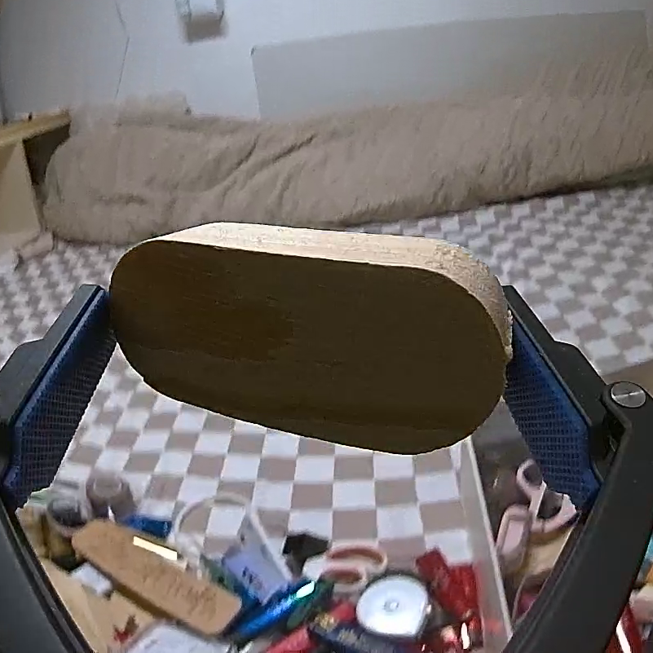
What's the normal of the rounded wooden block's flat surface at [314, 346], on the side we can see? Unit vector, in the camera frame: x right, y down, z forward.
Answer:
(-0.26, 0.48, -0.84)
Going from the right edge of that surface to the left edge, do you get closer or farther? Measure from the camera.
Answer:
Farther.
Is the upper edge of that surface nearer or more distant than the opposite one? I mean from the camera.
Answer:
Nearer.
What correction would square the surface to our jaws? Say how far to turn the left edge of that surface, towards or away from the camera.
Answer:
Turn it 18 degrees towards the camera.
